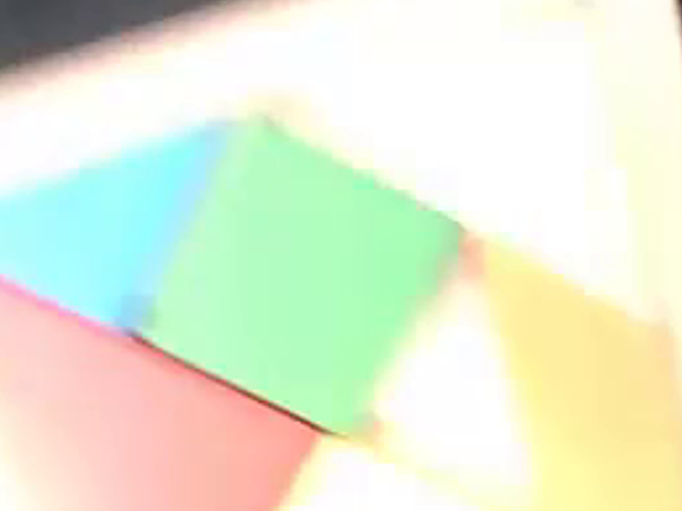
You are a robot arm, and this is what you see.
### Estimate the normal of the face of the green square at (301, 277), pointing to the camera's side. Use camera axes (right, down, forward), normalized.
x=0.02, y=0.05, z=-1.00

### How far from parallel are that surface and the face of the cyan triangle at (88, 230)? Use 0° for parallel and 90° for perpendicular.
1 deg

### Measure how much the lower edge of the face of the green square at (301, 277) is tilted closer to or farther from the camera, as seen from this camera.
farther from the camera by 4 deg

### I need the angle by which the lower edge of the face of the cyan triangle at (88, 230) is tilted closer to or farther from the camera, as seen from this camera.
farther from the camera by 3 deg

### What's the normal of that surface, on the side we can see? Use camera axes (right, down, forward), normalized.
x=0.00, y=0.06, z=-1.00

